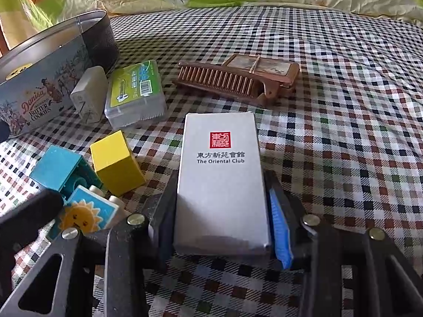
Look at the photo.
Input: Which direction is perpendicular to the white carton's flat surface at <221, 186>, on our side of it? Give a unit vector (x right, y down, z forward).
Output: [-0.05, -0.55, -0.84]
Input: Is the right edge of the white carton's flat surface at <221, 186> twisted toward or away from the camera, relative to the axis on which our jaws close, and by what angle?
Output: 1° toward
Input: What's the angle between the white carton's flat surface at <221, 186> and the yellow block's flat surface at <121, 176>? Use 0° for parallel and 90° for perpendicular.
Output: 79°
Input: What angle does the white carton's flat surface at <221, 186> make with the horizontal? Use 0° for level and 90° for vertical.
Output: 6°
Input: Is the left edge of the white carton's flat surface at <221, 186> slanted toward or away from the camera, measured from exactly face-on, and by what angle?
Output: 1° away
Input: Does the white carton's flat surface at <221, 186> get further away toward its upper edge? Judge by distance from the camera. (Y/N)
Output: Y
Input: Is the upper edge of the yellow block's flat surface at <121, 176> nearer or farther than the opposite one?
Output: Nearer
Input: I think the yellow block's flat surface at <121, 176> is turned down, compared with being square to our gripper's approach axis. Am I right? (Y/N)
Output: Y
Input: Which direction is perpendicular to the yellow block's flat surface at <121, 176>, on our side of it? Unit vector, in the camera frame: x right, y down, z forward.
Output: [0.48, 0.60, -0.64]
